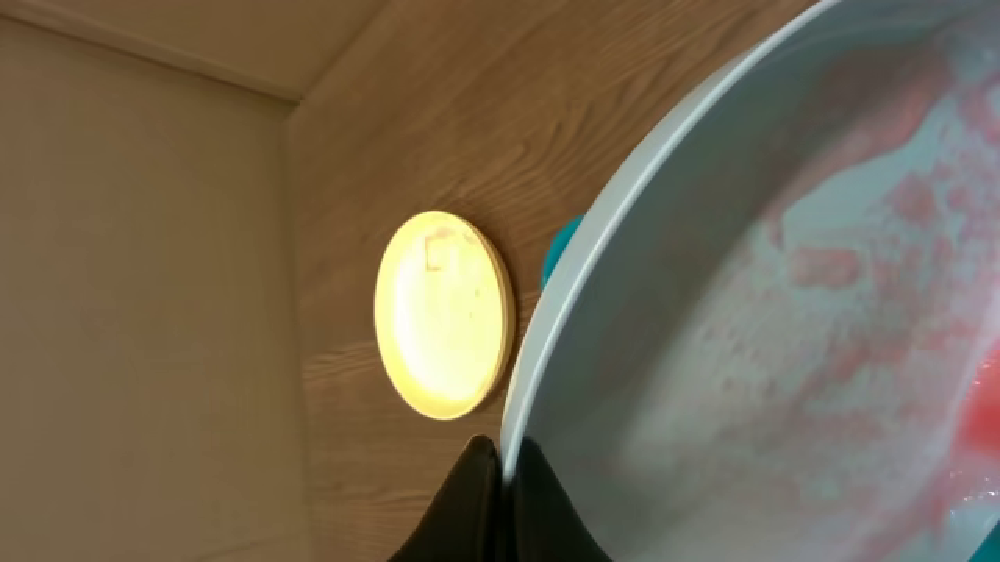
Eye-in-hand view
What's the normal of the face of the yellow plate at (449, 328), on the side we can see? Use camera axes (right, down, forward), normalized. (-0.70, -0.02, -0.71)
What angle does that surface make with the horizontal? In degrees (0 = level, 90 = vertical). 1°
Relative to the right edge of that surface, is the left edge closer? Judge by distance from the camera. no
